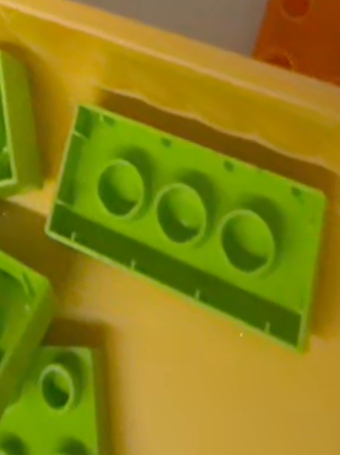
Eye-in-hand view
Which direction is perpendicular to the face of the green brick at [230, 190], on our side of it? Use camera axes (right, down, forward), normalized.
[-0.25, -0.03, -0.97]
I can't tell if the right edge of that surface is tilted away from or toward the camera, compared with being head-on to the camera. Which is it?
Toward.
